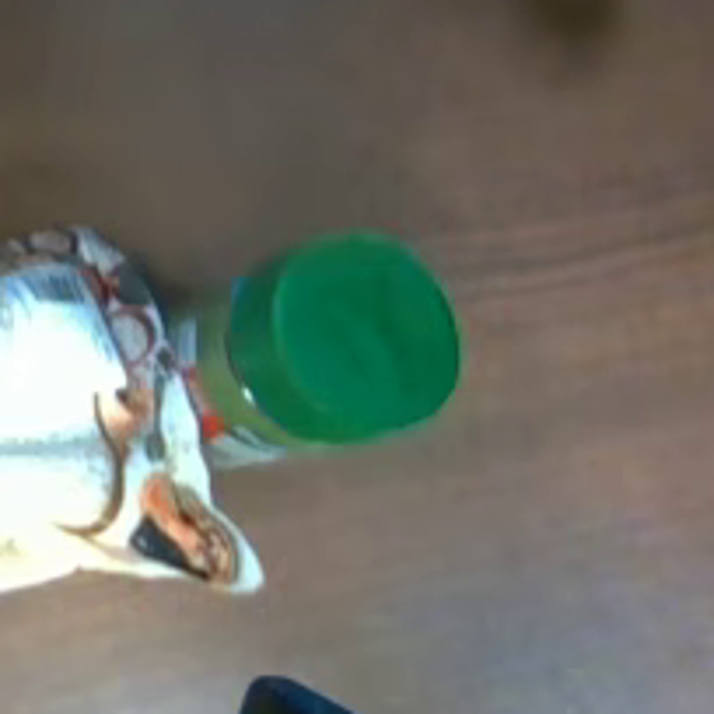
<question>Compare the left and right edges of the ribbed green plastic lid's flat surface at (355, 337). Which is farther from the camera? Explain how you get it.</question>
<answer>Normal (right, down, forward): [0.65, -0.17, -0.74]
Result: right</answer>
